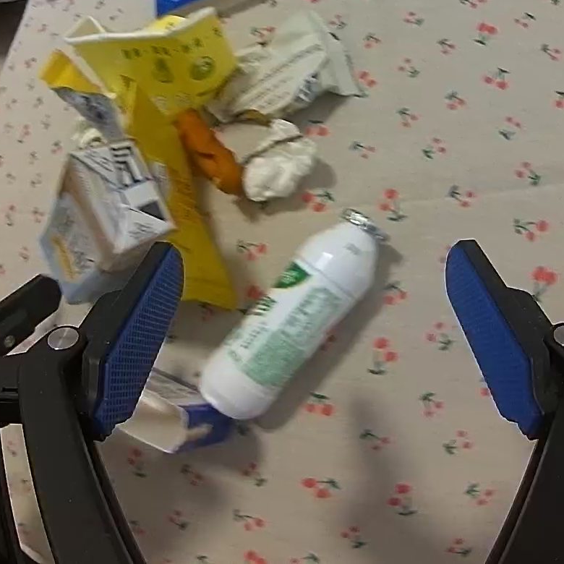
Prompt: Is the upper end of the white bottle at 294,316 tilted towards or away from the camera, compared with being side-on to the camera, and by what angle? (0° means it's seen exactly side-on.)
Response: 5° towards.

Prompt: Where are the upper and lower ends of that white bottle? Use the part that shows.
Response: 371,221 and 214,407

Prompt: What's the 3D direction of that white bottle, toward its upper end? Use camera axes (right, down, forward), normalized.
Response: x=0.64, y=-0.77, z=-0.04

